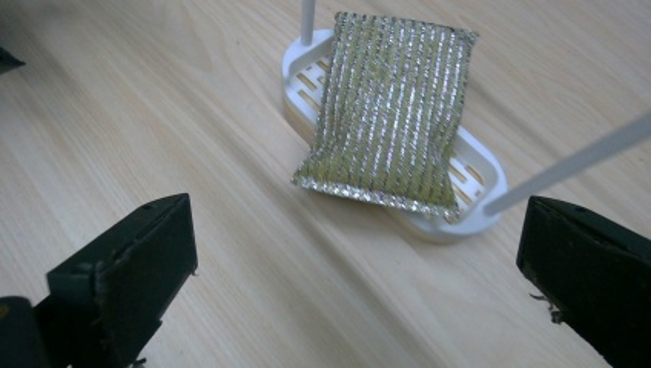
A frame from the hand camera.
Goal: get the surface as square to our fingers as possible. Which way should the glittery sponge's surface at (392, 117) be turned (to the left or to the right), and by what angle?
Turn it 3 deg right
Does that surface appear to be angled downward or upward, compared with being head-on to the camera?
Up
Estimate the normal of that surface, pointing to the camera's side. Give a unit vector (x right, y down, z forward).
(-0.03, -0.28, -0.96)
